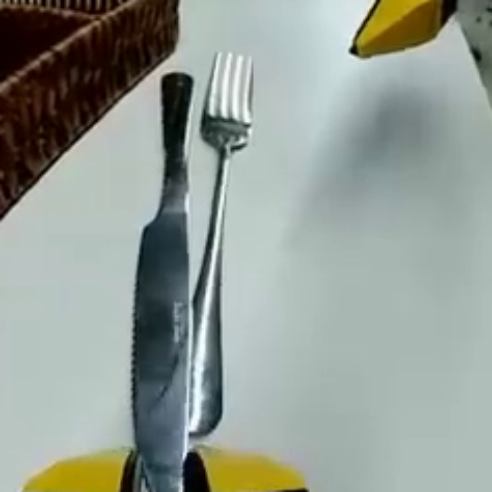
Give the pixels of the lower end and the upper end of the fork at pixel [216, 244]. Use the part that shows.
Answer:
[194, 434] and [229, 53]
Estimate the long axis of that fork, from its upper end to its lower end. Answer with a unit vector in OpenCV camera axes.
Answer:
[-0.03, 0.77, -0.63]
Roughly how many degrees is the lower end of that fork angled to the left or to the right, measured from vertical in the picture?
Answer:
5° to the left
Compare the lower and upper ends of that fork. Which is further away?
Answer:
The upper end
